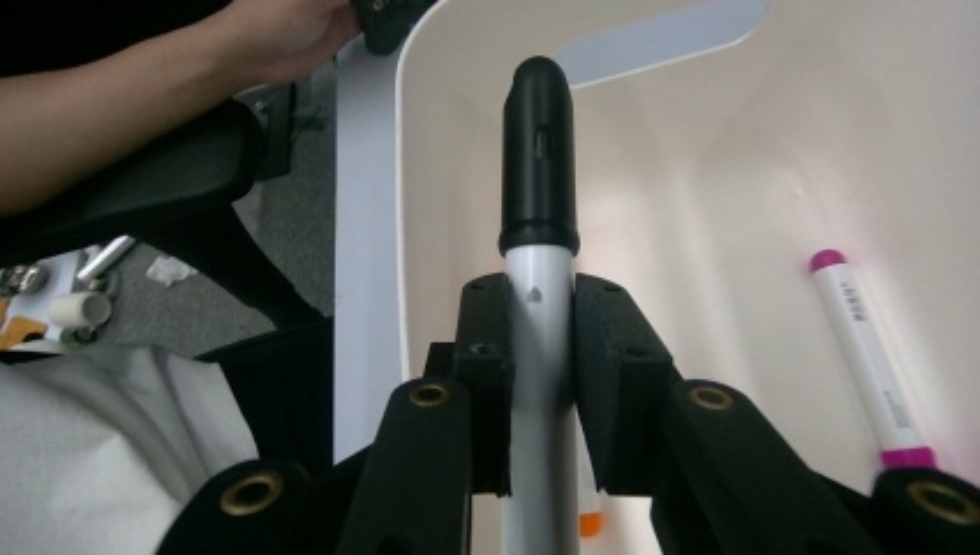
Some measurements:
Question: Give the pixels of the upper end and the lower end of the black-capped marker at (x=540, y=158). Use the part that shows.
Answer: (x=539, y=56) and (x=540, y=253)

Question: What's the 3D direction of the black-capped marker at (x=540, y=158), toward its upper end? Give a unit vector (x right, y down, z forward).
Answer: [0.02, -0.97, 0.25]

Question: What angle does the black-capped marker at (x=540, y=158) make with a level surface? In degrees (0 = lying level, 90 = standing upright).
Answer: 6°.

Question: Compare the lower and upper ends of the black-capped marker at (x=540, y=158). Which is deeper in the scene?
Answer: Upper.

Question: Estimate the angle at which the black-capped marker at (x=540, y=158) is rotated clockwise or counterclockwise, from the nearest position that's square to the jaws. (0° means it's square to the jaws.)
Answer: Clockwise by 1°.

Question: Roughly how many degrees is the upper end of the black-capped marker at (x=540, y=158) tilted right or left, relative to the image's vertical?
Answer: 0°.

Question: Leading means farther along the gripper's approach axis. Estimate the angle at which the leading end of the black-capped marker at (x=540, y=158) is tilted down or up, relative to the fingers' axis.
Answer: Up by 58°.

